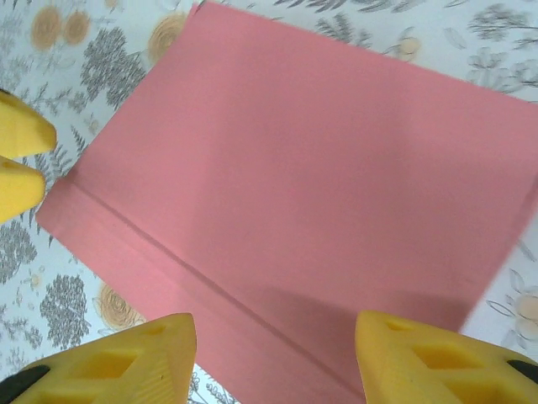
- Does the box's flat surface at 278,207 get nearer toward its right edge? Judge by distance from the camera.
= Yes
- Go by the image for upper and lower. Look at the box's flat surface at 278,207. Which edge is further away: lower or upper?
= Upper
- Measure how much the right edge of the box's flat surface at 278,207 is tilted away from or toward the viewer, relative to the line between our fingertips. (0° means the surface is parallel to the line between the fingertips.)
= Toward by 14°
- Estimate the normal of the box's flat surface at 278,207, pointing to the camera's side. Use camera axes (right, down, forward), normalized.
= [-0.26, -0.31, -0.91]
